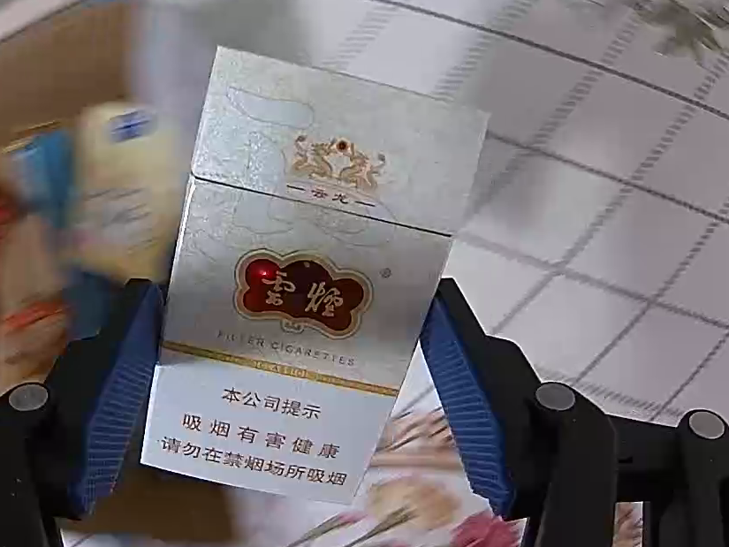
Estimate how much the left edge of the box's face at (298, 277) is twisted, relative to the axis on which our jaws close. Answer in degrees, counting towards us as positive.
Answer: -2
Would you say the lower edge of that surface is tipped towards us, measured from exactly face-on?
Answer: no
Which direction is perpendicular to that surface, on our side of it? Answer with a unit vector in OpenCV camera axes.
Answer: (0.11, 0.37, -0.92)
